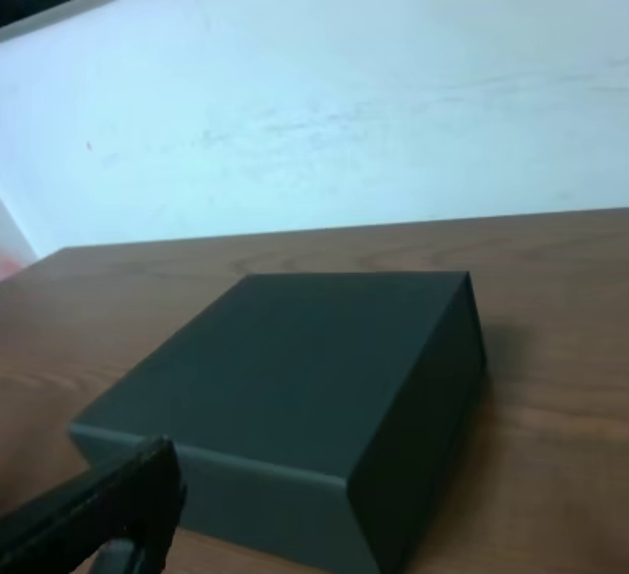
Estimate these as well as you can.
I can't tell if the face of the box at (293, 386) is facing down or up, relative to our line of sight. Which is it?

up

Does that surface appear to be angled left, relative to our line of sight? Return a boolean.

true

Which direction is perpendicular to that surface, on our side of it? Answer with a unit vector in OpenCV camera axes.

[-0.31, -0.85, -0.43]

